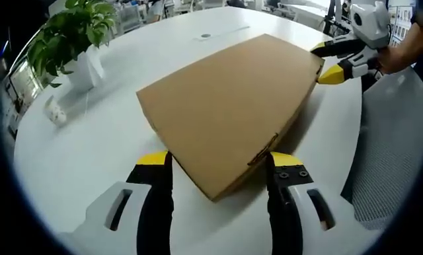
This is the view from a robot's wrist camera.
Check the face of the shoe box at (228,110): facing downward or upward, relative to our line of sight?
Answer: up
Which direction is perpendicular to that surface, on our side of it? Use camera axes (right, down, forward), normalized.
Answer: [-0.06, -0.52, -0.85]
